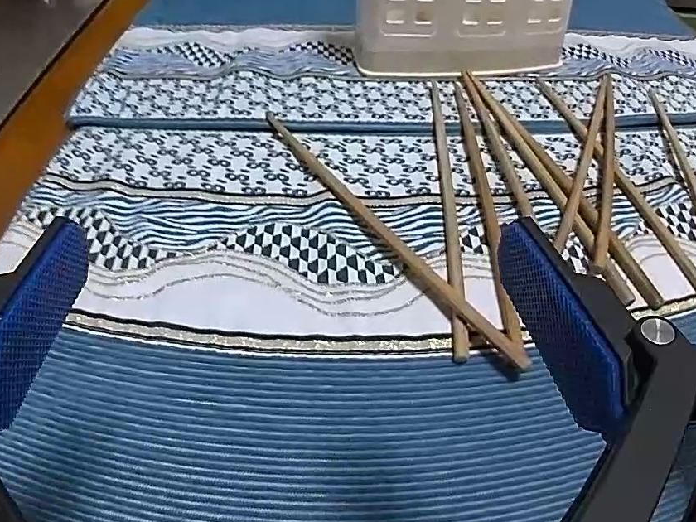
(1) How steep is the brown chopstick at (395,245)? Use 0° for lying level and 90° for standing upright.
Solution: 0°
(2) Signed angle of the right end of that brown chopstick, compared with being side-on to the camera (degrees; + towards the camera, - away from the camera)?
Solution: 30
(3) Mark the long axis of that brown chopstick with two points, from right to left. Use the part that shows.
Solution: (525,369) and (266,117)
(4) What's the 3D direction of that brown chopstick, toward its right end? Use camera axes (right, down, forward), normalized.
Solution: [0.59, 0.66, -0.48]
